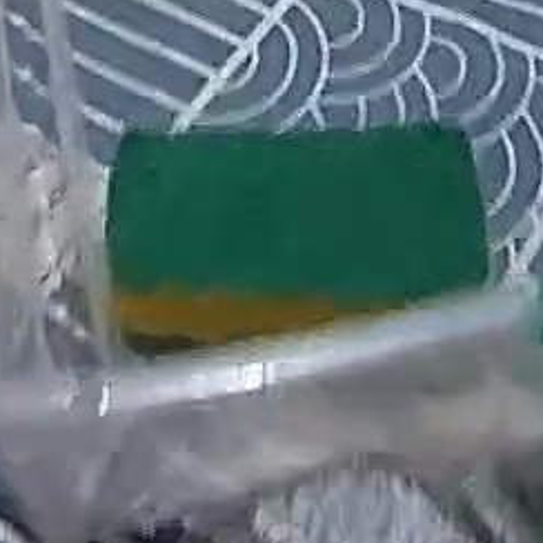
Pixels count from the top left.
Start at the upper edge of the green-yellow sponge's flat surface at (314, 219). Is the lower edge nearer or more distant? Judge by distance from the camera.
Nearer.
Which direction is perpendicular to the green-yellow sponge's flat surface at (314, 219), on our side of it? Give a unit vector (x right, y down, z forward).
[-0.03, -0.43, -0.90]
